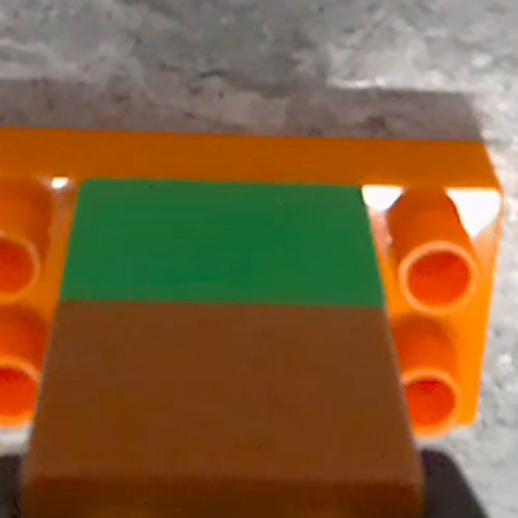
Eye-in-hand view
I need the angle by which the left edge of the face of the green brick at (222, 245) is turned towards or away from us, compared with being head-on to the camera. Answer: Towards by 3°
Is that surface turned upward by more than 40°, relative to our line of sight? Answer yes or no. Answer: Yes
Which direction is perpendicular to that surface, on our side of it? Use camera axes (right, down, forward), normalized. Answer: x=0.05, y=-0.80, z=-0.60
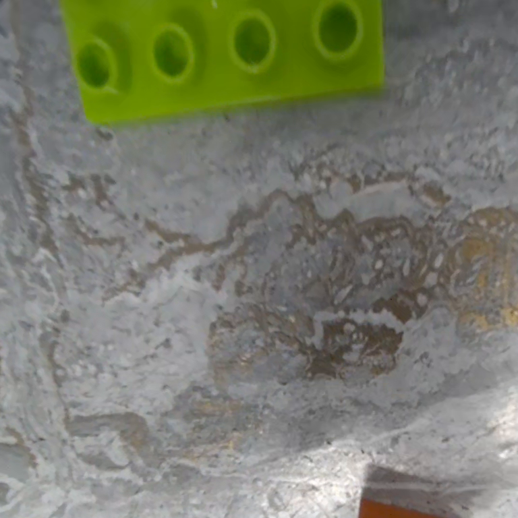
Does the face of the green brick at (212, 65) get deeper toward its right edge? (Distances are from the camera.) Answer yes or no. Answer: No
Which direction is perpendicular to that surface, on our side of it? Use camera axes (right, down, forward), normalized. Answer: x=-0.33, y=0.07, z=-0.94
